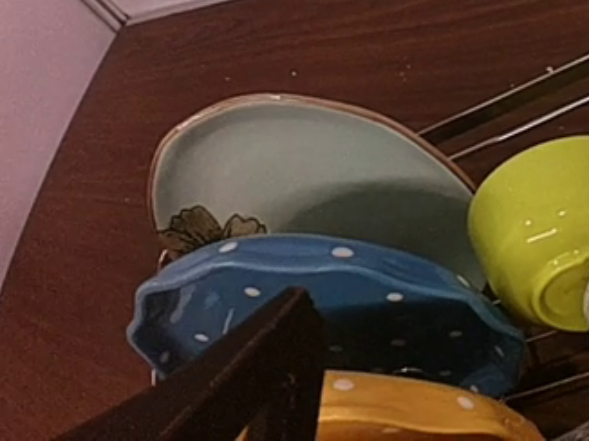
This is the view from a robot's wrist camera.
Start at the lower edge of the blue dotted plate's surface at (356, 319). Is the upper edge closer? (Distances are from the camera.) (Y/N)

Y

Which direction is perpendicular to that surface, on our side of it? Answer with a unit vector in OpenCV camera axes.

(-0.13, 0.79, -0.60)

